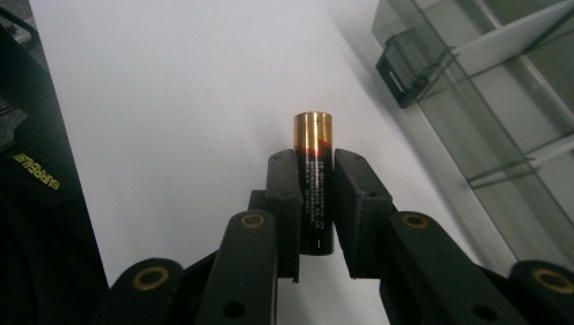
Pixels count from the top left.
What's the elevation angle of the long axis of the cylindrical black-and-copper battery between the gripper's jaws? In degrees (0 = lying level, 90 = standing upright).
13°.

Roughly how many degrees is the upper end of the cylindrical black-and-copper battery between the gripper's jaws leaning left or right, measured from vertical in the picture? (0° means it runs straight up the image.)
3° left.

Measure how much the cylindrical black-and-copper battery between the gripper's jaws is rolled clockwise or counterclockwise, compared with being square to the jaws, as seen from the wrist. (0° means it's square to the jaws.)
3° counterclockwise.

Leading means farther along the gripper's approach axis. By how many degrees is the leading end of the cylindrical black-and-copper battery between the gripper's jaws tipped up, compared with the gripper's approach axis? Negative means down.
71

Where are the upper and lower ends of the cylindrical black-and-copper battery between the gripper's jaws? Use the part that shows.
(311, 112) and (319, 255)

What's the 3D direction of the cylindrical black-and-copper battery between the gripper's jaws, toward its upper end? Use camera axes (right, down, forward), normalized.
(-0.05, -1.00, 0.01)

